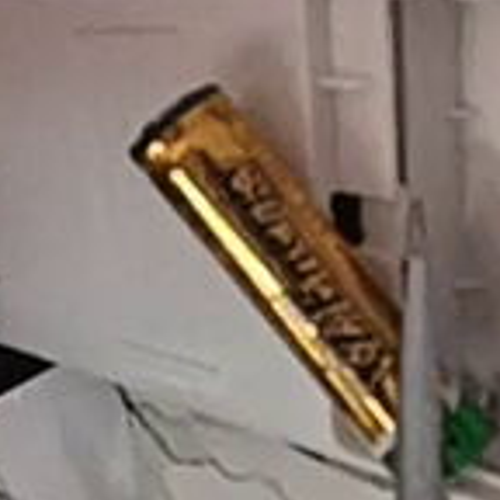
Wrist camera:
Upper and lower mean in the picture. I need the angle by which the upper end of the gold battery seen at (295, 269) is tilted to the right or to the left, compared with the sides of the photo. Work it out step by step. Ends: upper (173, 106); lower (413, 435)
Result: 36° left.
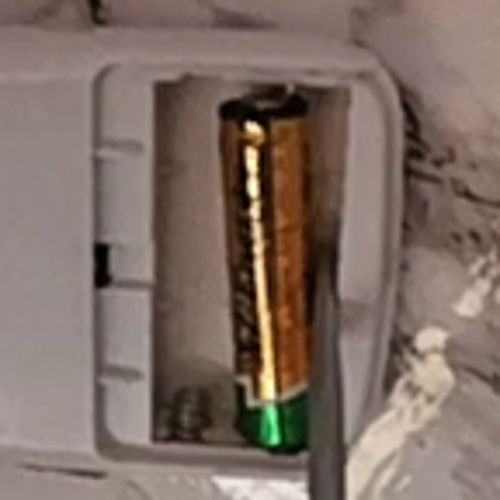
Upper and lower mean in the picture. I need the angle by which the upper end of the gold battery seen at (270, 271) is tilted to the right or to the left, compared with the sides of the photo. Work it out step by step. Ends: upper (266, 91); lower (275, 450)
Result: 1° left.
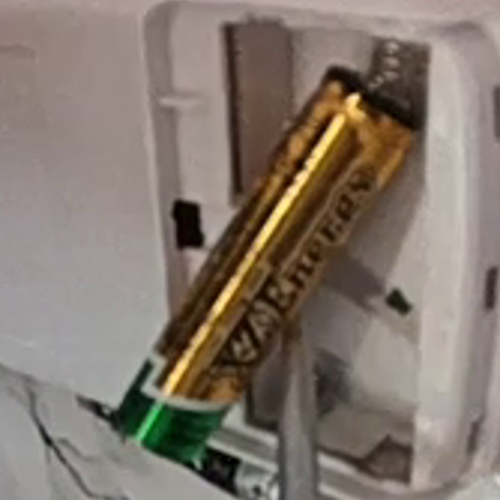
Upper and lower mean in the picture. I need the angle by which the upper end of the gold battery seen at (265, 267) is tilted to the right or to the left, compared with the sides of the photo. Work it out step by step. Ends: upper (385, 86); lower (150, 451)
Result: 33° right.
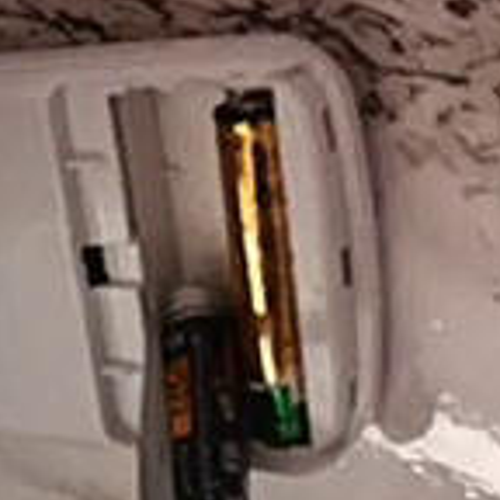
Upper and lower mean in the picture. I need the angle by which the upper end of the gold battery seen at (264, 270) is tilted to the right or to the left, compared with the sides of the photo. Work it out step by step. Ends: upper (243, 94); lower (284, 447)
Result: 7° left.
